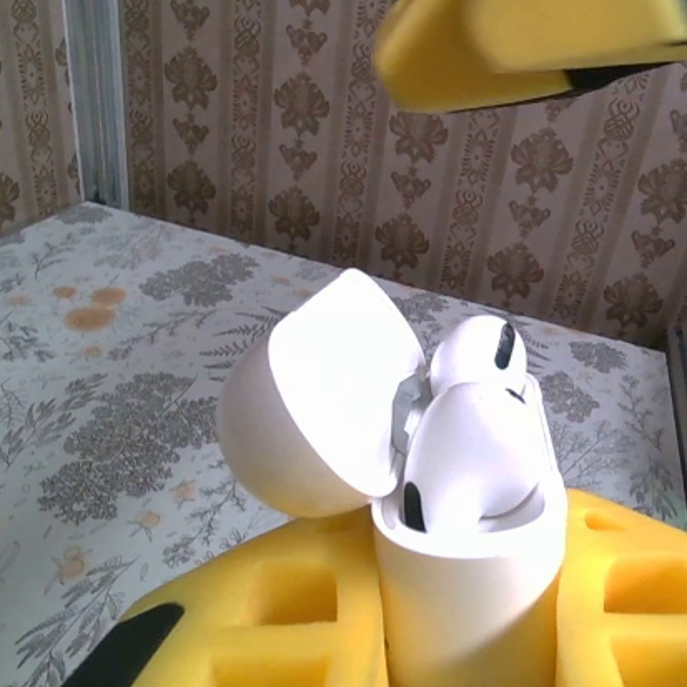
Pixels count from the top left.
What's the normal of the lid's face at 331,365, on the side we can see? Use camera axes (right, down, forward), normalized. [0.63, -0.52, -0.58]
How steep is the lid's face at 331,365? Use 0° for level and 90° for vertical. 36 deg
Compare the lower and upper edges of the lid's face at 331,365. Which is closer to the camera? the lower edge
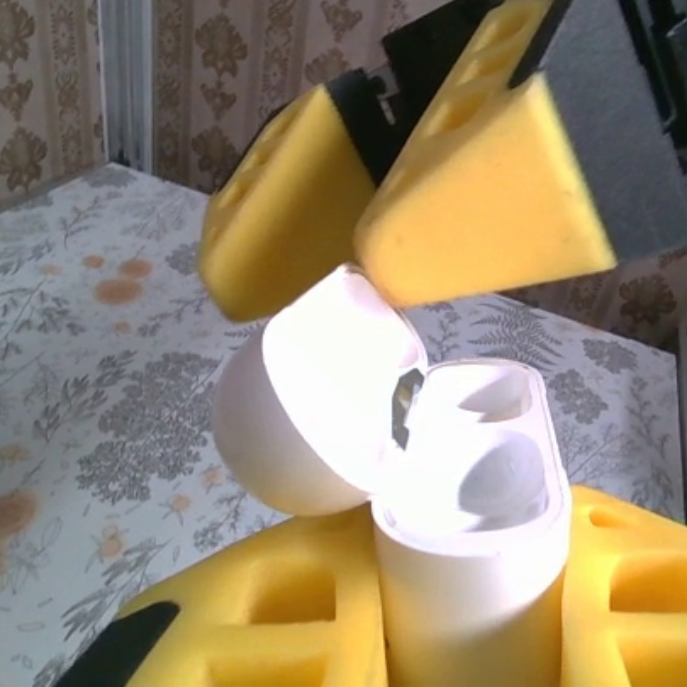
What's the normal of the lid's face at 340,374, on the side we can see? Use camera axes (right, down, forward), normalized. [0.73, -0.57, -0.37]
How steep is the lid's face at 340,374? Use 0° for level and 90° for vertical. 40 deg
